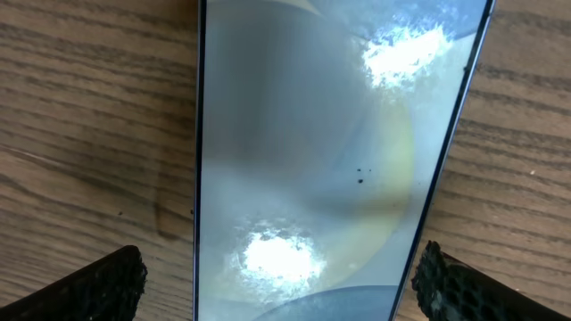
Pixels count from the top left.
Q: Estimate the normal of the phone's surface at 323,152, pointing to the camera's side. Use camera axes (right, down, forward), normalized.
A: x=-0.01, y=0.32, z=-0.95
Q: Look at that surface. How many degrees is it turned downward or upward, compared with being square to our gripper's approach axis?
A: 7 degrees up
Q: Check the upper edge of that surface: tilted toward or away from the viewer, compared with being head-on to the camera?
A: toward
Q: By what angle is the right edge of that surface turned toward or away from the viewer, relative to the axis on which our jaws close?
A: 0 degrees
